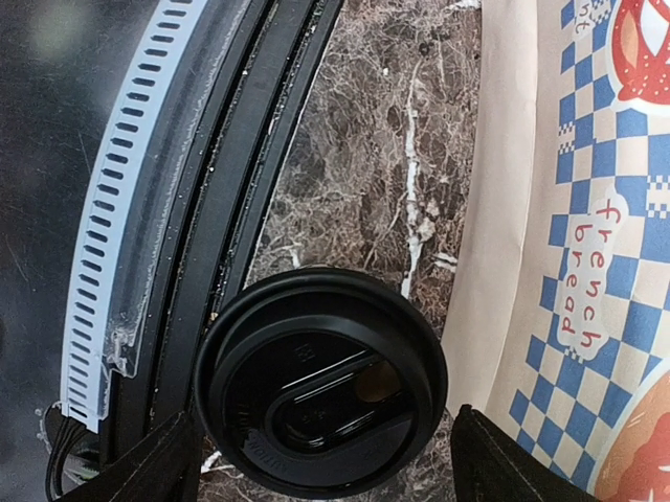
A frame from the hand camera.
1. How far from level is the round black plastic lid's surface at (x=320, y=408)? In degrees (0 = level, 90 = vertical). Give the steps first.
Normal (right, down, forward): x=0.08, y=0.13, z=-0.99
Up: x=0.06, y=0.11, z=-0.99
Result: 2 degrees
